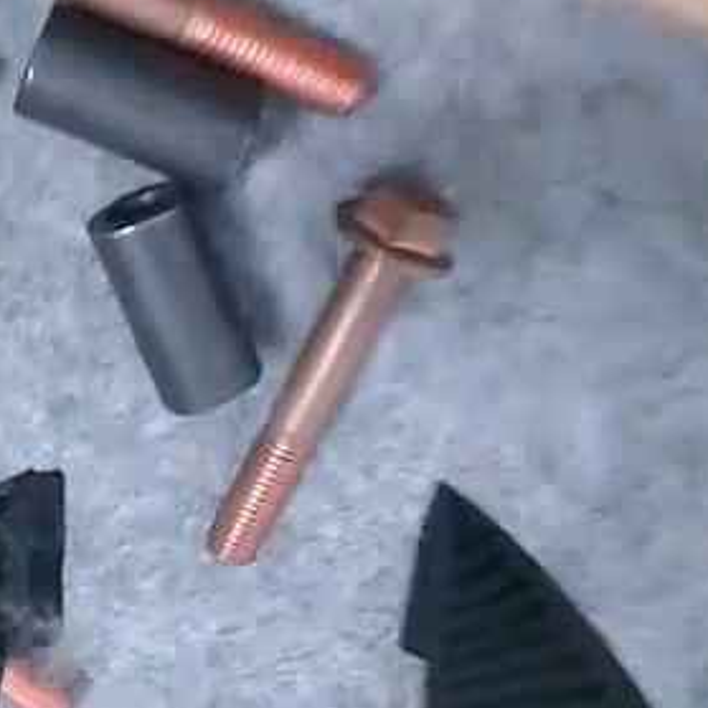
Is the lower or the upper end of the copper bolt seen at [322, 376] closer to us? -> upper
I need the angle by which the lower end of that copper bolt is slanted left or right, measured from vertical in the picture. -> 28 deg left
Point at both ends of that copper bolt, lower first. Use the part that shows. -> [223, 563] and [422, 188]
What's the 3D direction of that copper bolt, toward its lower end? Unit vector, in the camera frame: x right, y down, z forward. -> (-0.43, 0.81, 0.40)
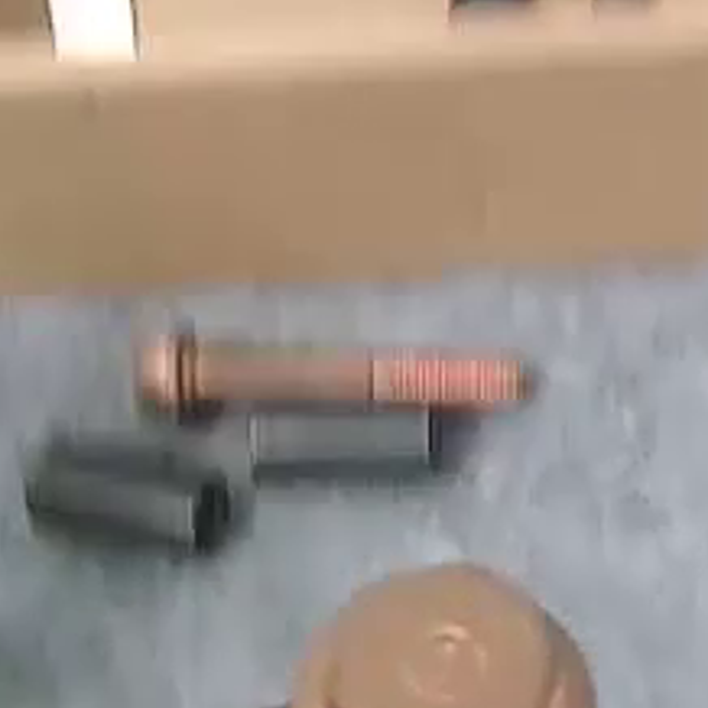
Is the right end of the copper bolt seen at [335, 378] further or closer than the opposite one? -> closer
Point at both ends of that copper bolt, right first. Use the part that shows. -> [524, 386] and [138, 370]
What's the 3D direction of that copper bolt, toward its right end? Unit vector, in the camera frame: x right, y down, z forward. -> (0.99, 0.04, -0.13)
